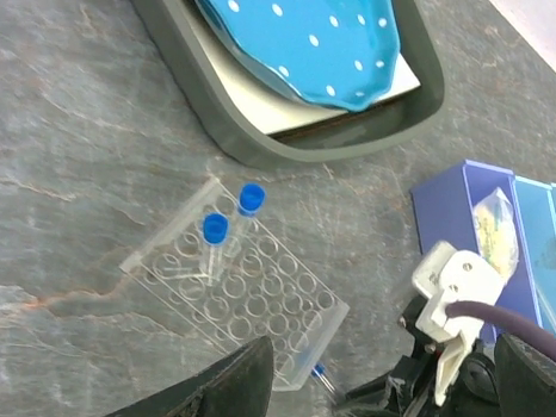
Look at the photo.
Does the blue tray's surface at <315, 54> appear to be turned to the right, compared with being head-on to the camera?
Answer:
yes
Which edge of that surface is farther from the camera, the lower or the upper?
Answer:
the upper edge
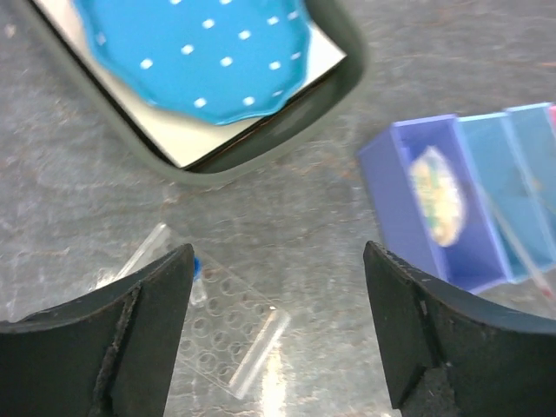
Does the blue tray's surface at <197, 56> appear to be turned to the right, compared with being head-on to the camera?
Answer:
yes
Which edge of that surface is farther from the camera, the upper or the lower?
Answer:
the upper edge
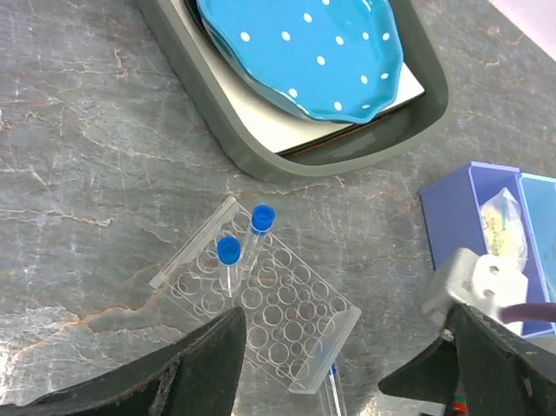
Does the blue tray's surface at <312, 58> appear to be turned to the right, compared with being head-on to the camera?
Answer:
yes
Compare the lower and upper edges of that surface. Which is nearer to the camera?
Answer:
the lower edge
